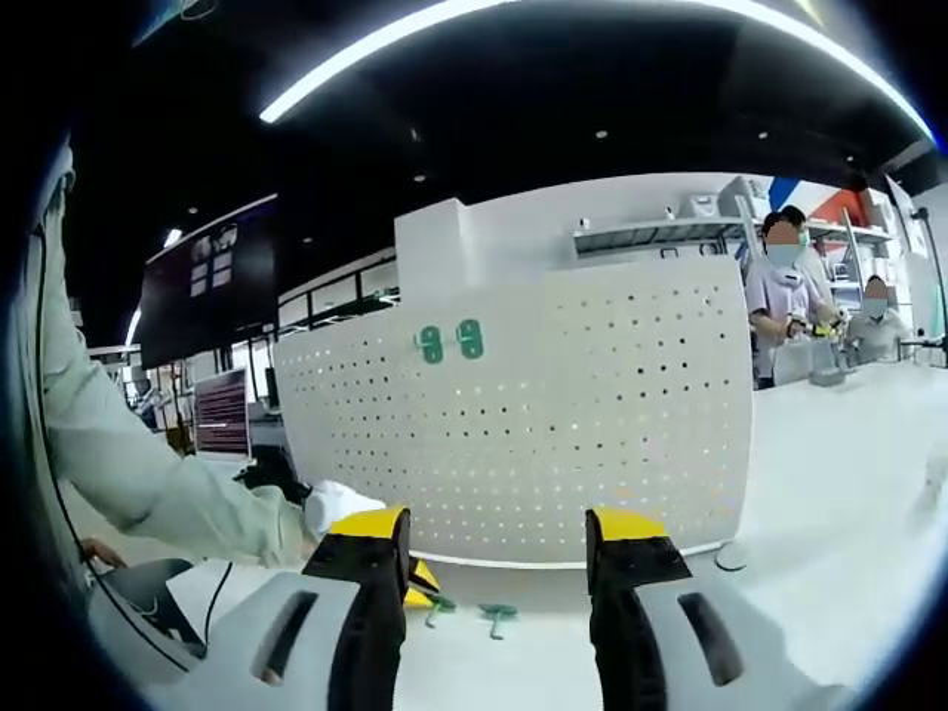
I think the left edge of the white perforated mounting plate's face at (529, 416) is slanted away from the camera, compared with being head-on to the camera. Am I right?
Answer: Yes.
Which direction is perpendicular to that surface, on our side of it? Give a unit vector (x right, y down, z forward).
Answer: [-0.34, 0.07, -0.94]
